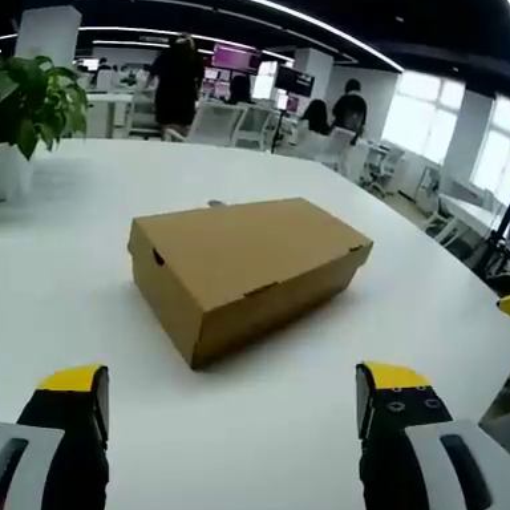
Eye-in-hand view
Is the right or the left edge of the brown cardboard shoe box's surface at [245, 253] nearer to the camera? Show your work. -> Normal (right, down, forward): x=0.23, y=-0.81, z=-0.54
Result: The left edge.
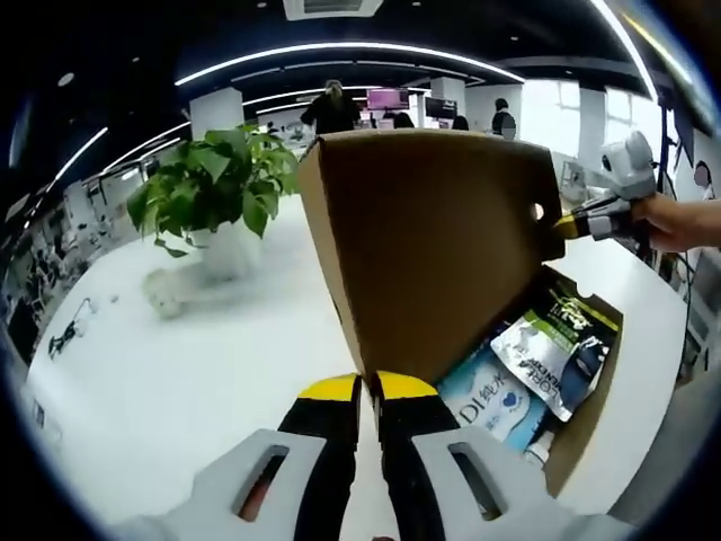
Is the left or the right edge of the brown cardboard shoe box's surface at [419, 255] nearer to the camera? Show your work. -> Normal (right, down, forward): x=0.53, y=0.21, z=-0.82
Result: The left edge.
